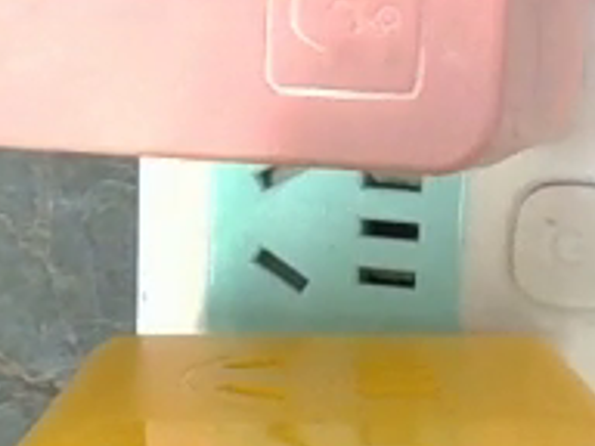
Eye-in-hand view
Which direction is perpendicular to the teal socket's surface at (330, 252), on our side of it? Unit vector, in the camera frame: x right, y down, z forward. [-0.29, 0.11, -0.95]
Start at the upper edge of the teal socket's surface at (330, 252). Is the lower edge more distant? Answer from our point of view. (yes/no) yes
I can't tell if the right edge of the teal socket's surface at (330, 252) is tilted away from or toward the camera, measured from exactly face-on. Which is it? toward the camera
